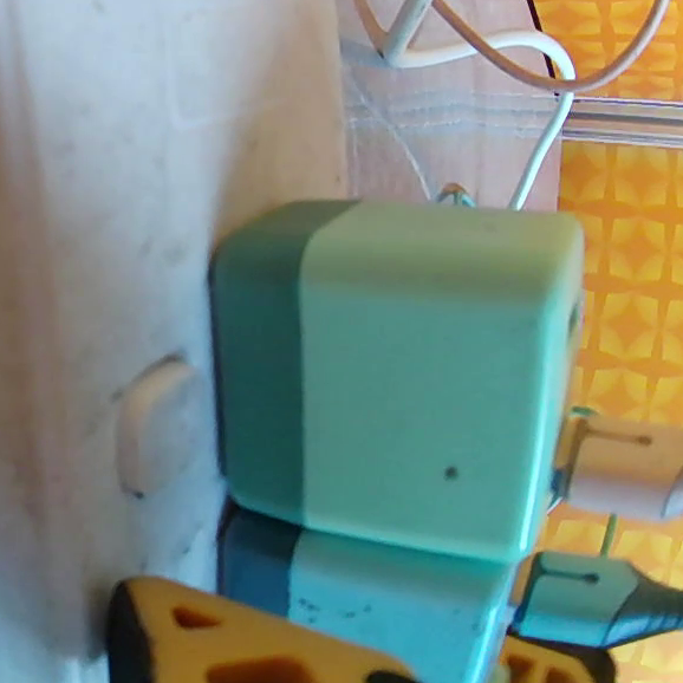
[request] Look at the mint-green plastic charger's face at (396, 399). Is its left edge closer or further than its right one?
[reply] further
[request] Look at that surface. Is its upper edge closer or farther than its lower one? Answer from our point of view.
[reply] closer
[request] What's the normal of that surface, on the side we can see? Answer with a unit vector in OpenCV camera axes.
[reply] x=-0.31, y=0.42, z=-0.85
